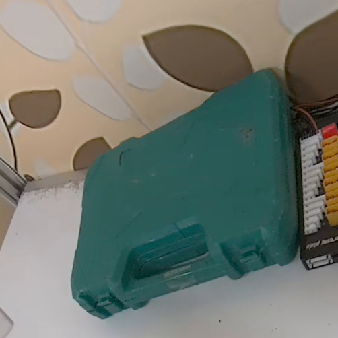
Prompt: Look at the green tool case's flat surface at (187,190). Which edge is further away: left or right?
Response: Left

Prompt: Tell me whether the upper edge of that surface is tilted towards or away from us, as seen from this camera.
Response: Away

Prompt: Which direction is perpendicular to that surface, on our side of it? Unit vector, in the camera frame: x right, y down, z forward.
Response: (-0.53, -0.60, -0.60)

